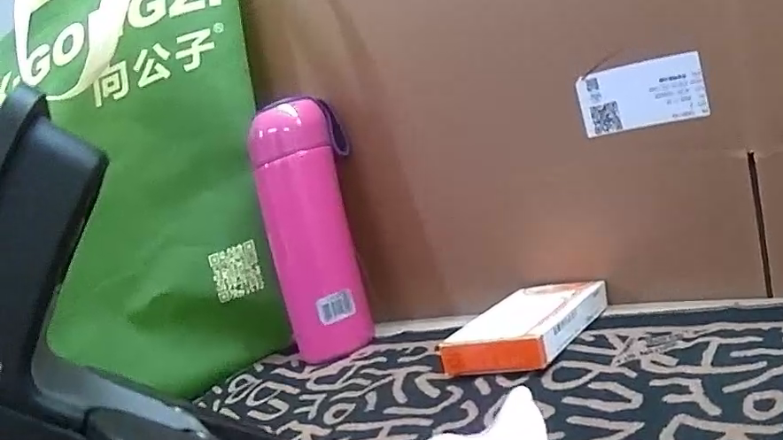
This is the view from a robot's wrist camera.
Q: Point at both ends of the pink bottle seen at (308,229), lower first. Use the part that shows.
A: (339,358) and (287,99)
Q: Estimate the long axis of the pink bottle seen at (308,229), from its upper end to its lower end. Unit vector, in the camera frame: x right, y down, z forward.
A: x=0.23, y=0.97, z=-0.01
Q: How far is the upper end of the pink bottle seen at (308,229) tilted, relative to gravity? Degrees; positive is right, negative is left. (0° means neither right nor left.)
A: 5
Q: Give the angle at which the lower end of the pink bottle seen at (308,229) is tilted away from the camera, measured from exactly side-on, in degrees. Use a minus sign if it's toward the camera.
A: -2
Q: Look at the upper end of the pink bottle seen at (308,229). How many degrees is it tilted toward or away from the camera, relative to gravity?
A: away from the camera by 7 deg
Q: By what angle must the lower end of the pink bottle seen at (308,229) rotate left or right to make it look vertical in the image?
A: turn it left by 11 deg
